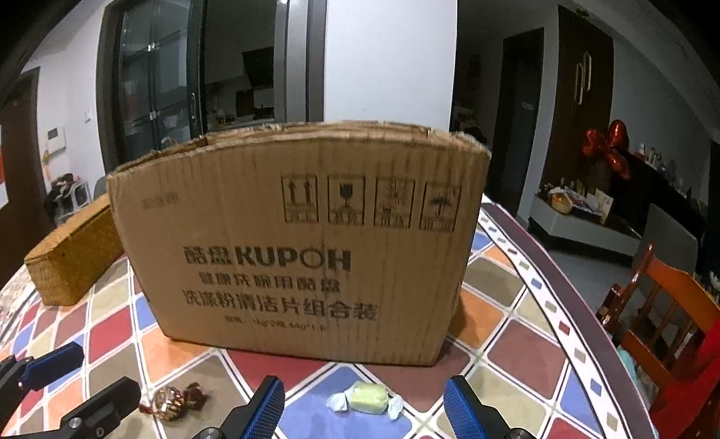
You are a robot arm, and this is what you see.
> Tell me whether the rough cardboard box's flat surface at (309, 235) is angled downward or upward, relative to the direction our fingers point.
downward
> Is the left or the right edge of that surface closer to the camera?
the right edge
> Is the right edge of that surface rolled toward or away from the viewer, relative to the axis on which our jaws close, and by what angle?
4° toward the viewer
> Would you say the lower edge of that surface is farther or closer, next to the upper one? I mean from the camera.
farther
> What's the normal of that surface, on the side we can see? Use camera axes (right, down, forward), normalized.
[-0.08, 0.41, -0.91]
